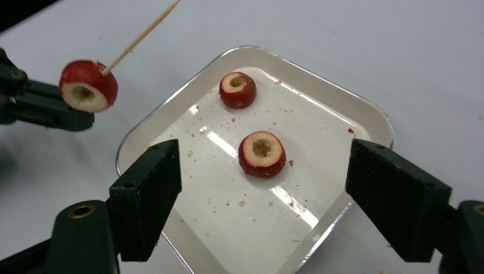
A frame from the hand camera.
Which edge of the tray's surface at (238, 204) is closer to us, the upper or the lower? lower
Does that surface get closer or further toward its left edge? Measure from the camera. further
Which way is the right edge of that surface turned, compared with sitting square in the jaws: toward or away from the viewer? toward
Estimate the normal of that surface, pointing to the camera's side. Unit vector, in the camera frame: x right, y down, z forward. (-0.20, -0.50, -0.84)
